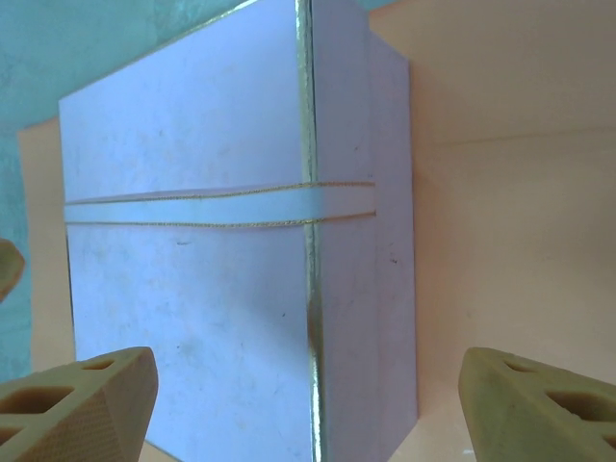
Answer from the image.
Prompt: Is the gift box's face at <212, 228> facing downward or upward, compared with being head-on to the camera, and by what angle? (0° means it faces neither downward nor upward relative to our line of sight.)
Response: 6° down.

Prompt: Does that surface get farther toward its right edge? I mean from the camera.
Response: No.

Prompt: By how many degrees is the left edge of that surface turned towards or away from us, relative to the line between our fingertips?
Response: 36° away.

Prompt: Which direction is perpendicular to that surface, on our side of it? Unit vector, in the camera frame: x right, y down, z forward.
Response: x=-0.59, y=0.07, z=-0.80

